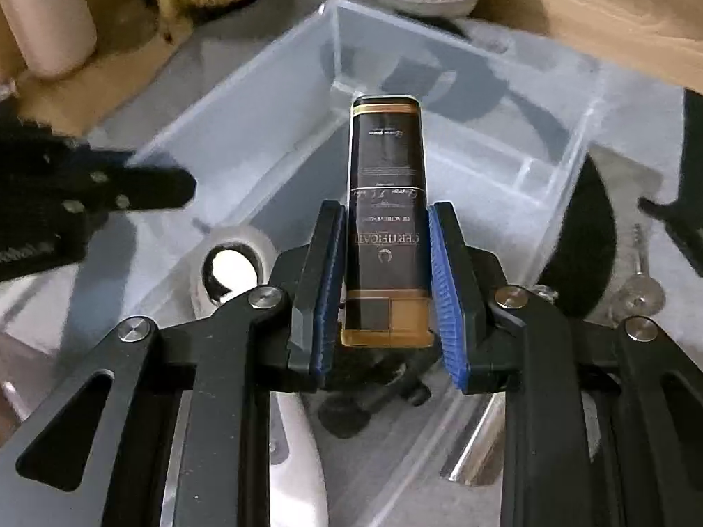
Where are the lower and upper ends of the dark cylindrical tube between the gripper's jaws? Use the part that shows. column 392, row 347 and column 384, row 96
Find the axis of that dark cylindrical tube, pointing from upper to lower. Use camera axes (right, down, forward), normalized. (0.00, 0.97, -0.22)
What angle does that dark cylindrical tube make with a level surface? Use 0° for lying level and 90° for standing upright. 13°
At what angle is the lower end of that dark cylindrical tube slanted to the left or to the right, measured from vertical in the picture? Right by 2°
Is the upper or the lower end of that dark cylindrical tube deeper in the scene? Upper
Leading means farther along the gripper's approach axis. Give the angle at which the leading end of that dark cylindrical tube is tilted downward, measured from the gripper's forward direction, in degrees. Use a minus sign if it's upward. -42
